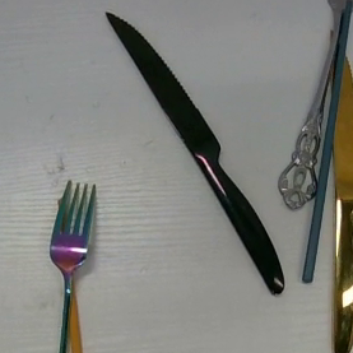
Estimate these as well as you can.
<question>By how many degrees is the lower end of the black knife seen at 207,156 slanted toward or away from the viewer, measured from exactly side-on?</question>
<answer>Toward by 16 degrees.</answer>
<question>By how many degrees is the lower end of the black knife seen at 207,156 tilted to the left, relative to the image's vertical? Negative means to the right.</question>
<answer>-31</answer>
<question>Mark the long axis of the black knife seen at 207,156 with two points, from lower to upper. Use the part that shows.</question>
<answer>285,289 and 117,5</answer>
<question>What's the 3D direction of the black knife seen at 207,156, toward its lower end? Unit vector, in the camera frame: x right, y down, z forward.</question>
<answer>(0.50, 0.83, -0.25)</answer>
